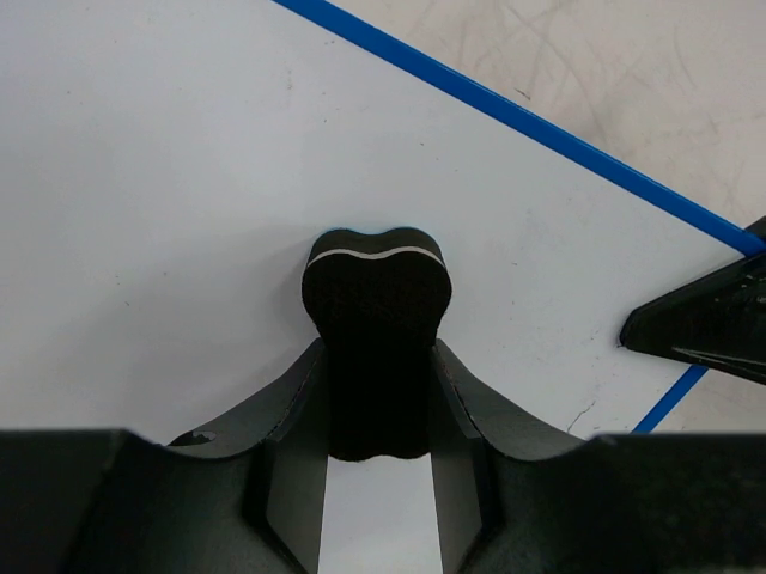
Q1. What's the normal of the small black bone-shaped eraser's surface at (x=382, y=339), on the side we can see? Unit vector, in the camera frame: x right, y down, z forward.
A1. (0.09, 0.46, -0.88)

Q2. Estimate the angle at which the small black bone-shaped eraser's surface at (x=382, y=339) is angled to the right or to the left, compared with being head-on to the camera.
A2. 6° right

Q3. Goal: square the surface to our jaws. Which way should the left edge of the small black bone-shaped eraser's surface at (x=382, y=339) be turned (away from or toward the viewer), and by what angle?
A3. turn it 5° away from the viewer

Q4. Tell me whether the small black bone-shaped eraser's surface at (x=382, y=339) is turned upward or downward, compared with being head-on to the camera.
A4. down

